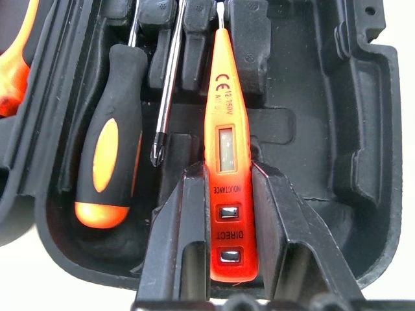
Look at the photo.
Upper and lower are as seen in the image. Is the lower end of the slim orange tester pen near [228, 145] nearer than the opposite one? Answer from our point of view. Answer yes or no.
Yes.
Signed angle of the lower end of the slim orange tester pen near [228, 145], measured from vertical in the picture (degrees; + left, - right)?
-3
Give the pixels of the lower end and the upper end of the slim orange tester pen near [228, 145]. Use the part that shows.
[234, 282] and [221, 2]
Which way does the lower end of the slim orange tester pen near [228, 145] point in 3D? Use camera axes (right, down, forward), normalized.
x=0.02, y=0.96, z=-0.27
